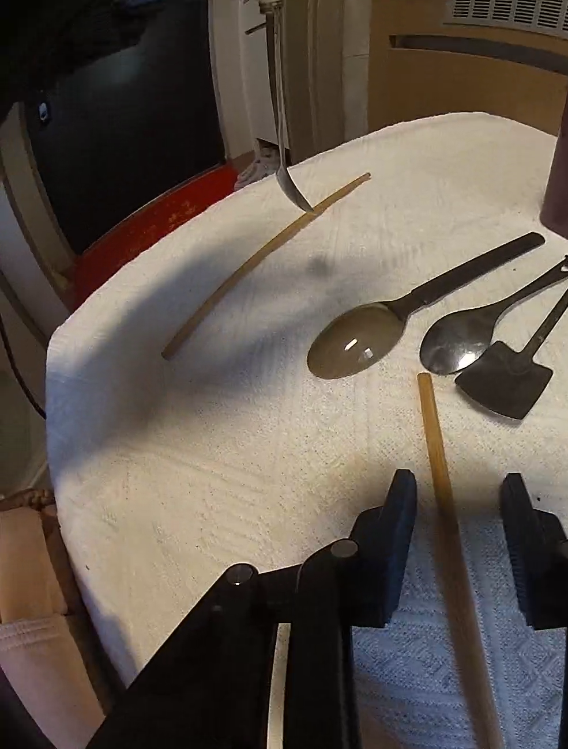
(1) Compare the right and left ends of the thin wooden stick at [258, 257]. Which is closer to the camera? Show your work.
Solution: Ends: right [370, 174]; left [163, 356]
Axis, left to right (right, down, forward): (0.61, -0.74, 0.28)
Result: the left end
